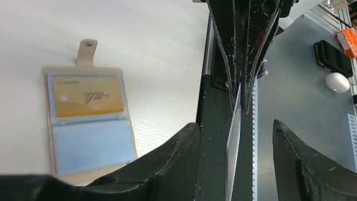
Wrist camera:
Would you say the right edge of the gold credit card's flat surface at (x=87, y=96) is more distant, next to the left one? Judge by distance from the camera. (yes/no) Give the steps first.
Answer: Normal (right, down, forward): x=0.42, y=-0.40, z=-0.82
Result: yes
